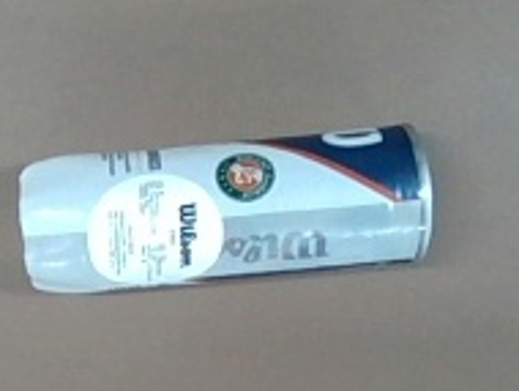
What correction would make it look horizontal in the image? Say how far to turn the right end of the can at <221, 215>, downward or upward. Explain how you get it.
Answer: Ends: right <431, 191>; left <22, 238>
Result: Turn it downward by 7 degrees.
